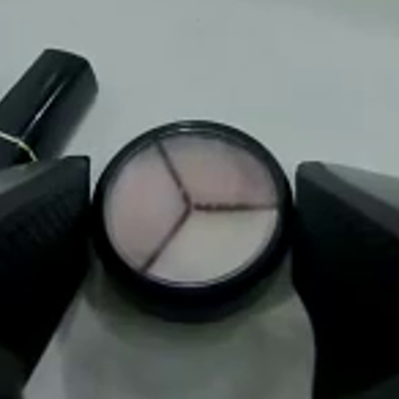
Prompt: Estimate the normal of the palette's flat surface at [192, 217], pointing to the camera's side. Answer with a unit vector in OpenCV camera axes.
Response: (-0.04, -0.29, -0.96)

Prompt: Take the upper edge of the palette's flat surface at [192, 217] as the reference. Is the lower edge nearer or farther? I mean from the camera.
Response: Nearer

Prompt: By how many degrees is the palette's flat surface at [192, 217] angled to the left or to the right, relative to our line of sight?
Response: Left by 3 degrees

